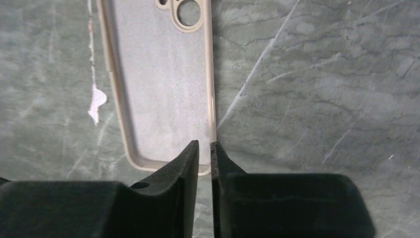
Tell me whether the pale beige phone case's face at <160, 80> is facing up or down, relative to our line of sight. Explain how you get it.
Normal (right, down, forward): x=-0.25, y=0.32, z=-0.91
Result: Down
